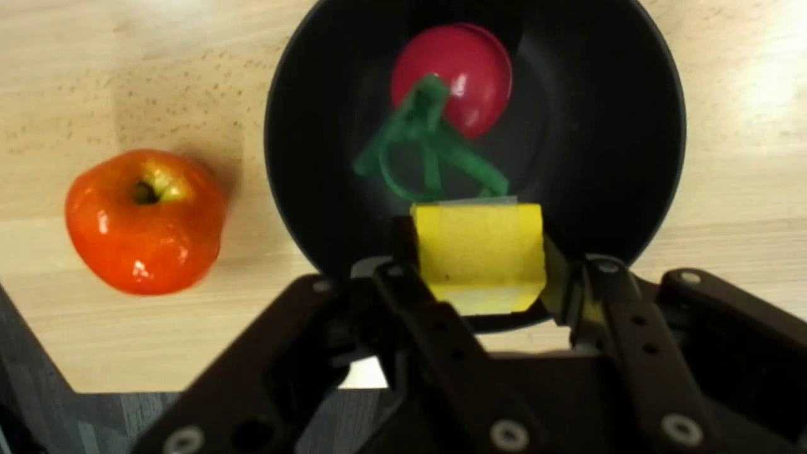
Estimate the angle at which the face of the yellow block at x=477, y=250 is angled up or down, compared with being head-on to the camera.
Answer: 13° up
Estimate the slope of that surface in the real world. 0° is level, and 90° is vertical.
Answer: 43°
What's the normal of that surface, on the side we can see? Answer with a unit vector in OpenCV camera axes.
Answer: [0.06, -0.26, -0.96]
